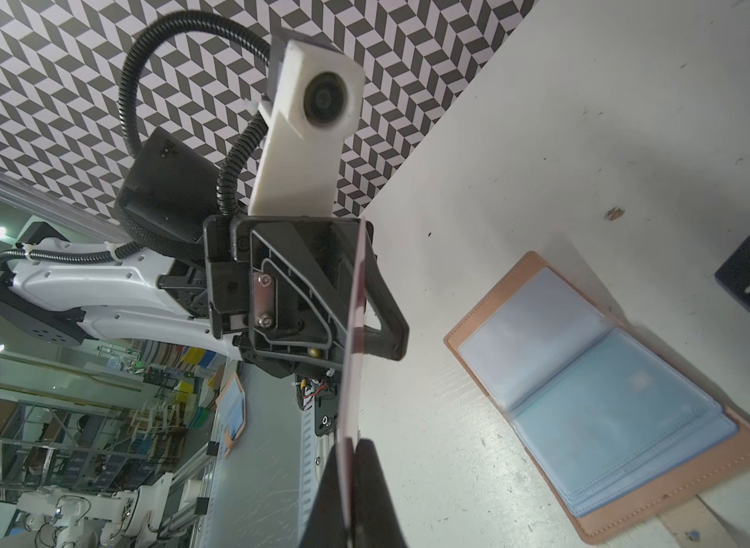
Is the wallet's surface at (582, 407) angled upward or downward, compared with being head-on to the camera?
up
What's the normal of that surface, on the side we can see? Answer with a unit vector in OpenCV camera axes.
x=-0.69, y=-0.45, z=-0.57
